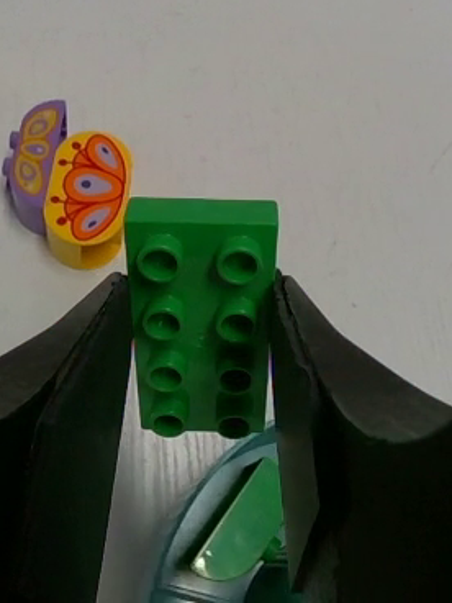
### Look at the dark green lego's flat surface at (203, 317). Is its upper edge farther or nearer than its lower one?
Nearer

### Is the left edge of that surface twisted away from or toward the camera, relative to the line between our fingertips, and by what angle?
1 degree toward

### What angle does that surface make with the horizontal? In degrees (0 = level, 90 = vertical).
58 degrees

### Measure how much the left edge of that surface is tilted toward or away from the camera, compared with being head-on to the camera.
2 degrees away

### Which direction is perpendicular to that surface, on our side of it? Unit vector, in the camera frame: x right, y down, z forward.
(0.00, 0.60, -0.80)

